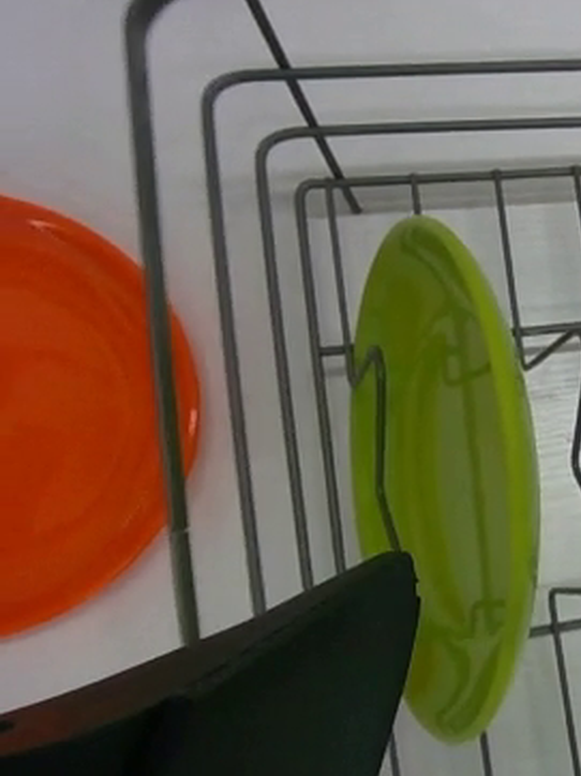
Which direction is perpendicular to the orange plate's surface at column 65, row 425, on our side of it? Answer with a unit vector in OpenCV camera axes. (-0.23, -0.17, -0.96)
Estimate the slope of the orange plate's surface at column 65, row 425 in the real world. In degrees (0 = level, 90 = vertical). 2°
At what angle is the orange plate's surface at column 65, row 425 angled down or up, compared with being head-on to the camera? up by 8°
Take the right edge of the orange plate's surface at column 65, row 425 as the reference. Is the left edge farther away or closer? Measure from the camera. farther away
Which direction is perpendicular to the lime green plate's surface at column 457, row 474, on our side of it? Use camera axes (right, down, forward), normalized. (-0.98, 0.03, -0.19)
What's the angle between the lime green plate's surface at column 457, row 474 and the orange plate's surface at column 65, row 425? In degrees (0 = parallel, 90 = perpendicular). 67°
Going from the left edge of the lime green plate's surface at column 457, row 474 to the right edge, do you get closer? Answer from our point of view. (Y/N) Y
